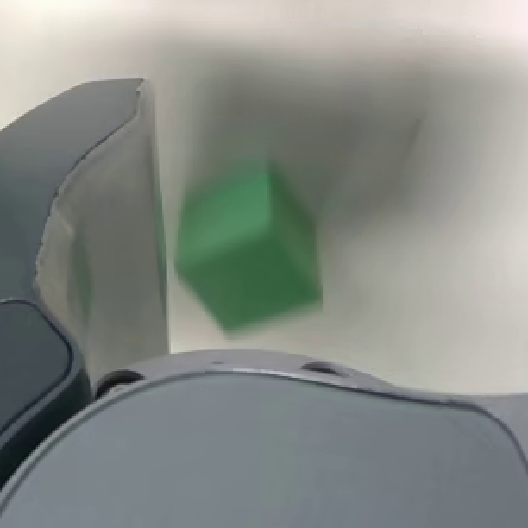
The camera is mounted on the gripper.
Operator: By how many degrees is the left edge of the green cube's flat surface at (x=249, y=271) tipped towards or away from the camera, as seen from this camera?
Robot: 3° away
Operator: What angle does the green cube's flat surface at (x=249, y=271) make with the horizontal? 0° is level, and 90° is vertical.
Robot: 2°
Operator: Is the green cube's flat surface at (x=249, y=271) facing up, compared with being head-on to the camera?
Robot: no
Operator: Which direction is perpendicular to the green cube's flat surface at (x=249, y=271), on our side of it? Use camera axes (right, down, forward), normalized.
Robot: (-0.02, 0.66, -0.75)
